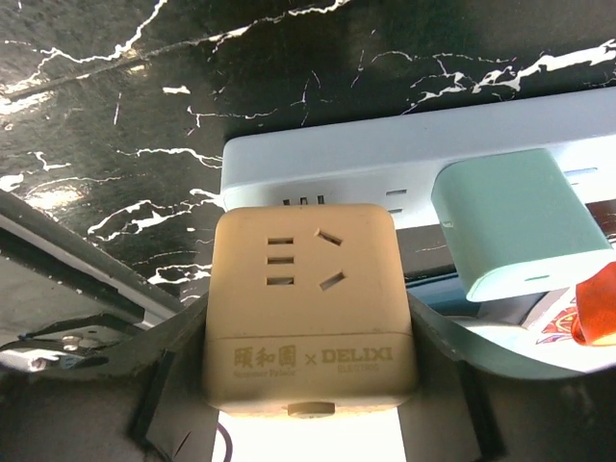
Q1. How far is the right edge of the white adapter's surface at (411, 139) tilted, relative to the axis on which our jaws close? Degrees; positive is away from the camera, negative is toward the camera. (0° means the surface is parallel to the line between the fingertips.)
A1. -4

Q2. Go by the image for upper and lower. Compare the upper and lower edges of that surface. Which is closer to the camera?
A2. lower

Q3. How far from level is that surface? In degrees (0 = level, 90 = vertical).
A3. 89°

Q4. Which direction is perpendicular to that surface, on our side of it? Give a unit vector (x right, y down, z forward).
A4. (-0.09, -0.51, -0.86)

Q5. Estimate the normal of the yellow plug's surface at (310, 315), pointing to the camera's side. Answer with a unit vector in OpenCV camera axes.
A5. (-0.01, -0.47, -0.88)

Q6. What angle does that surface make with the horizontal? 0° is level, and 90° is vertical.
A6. 86°

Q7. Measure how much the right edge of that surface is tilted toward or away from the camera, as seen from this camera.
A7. 0°

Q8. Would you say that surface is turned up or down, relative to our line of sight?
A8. up

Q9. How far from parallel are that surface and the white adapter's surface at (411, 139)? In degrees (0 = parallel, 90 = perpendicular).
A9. 5°

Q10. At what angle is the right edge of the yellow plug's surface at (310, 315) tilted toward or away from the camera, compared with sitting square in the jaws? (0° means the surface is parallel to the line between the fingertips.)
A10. 0°

